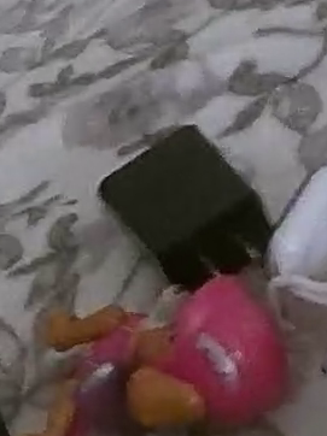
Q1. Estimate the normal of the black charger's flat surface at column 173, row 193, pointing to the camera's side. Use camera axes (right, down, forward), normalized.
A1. [-0.38, -0.66, -0.65]

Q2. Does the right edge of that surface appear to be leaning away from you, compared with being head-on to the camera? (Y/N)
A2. N

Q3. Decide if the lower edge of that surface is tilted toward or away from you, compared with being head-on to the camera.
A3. Toward.

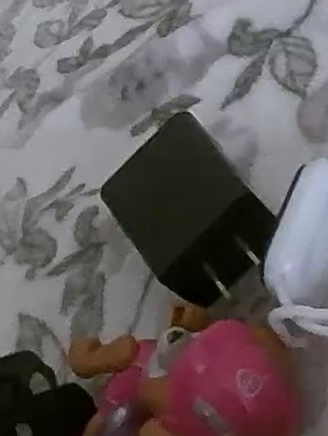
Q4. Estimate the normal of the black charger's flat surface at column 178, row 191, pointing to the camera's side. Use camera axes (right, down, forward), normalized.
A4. [-0.56, -0.47, -0.68]

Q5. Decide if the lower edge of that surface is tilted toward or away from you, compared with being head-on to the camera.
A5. Toward.

